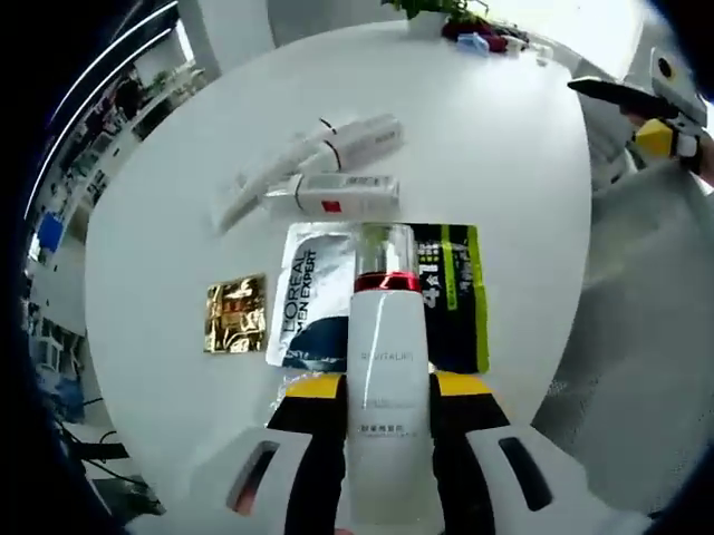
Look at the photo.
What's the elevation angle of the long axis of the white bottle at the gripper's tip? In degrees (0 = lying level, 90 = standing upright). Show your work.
Ends: upper <386, 225>; lower <385, 523>
Axis, lower to upper (right, down, forward): [0.07, -0.81, 0.58]
Up: [-0.12, -0.40, -0.91]
Result: 13 deg.
